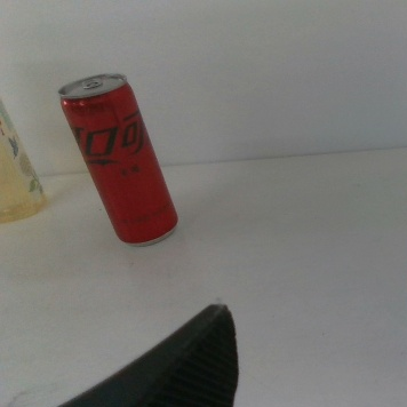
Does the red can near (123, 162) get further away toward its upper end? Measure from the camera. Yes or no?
no
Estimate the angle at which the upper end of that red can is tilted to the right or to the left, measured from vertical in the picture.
to the left by 21°
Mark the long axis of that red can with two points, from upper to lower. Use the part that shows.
(91, 77) and (153, 242)
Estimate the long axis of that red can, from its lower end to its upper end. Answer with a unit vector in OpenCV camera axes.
(-0.24, -0.86, -0.46)
